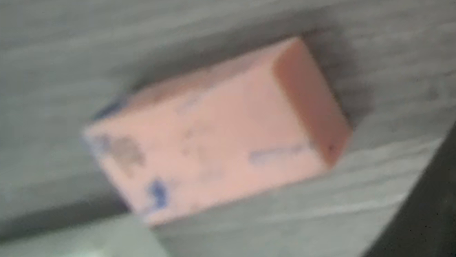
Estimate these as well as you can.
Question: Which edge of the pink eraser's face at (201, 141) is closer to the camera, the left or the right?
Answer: right

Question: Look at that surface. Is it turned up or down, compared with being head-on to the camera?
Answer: down

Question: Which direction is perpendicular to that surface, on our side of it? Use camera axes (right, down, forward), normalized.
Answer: [-0.52, 0.61, -0.60]

